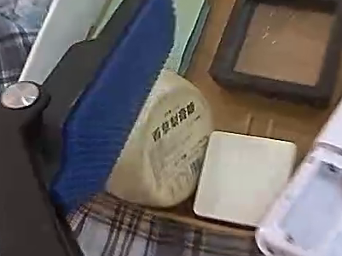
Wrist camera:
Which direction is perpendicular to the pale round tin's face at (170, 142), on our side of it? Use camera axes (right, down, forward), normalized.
[0.80, 0.20, -0.57]
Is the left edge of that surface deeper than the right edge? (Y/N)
N
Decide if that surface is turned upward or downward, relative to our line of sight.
down
